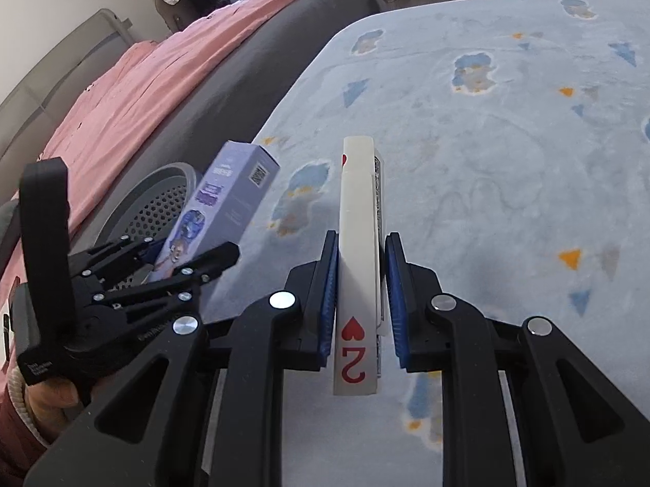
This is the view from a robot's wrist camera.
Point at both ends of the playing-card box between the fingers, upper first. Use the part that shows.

(362, 136) and (357, 395)

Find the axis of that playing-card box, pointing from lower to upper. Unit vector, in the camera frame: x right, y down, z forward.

(0.08, -0.88, 0.47)

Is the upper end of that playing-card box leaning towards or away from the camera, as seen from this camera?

Away.

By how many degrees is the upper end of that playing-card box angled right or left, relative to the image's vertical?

Right by 1 degree.

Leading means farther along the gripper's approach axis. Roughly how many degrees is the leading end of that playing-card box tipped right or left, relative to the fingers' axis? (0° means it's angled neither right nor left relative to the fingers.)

Right by 1 degree.

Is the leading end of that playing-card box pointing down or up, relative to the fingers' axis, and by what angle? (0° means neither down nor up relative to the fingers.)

Up by 32 degrees.

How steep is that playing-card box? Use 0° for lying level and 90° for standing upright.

2 degrees.

